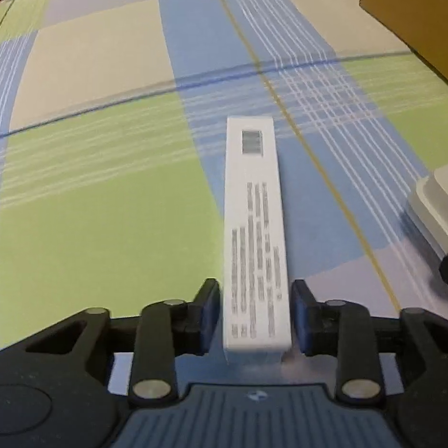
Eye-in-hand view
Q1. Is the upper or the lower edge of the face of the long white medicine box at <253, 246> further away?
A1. The upper edge.

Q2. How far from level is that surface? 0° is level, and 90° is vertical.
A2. 4°.

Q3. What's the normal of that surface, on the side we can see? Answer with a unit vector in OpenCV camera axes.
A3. [-0.05, -0.53, -0.85]

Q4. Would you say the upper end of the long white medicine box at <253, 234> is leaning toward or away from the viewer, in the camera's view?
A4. Away.

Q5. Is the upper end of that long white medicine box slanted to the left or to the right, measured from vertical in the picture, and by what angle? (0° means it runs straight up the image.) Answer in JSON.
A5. {"direction": "left", "degrees": 1}

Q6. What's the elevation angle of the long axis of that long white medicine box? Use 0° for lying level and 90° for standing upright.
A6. 3°.

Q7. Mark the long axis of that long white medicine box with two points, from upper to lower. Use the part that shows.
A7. <250, 116> and <256, 353>

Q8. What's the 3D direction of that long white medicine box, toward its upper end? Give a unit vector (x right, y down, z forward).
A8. [0.02, -0.85, 0.53]

